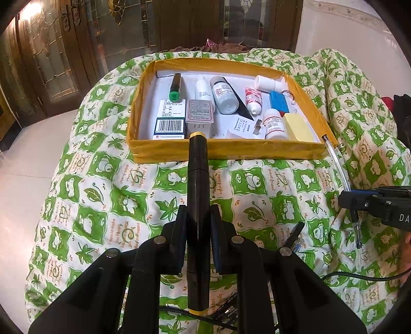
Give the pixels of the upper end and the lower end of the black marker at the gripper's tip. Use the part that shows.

198,133 and 199,311

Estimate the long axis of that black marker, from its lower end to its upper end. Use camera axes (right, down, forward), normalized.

(-0.02, -0.91, 0.42)

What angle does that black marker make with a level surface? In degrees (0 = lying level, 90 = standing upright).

8 degrees.

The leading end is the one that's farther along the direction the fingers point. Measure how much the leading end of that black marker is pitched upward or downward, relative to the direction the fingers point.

Upward by 51 degrees.

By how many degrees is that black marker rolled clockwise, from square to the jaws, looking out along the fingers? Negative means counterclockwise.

0

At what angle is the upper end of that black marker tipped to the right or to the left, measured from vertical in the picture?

0 degrees.

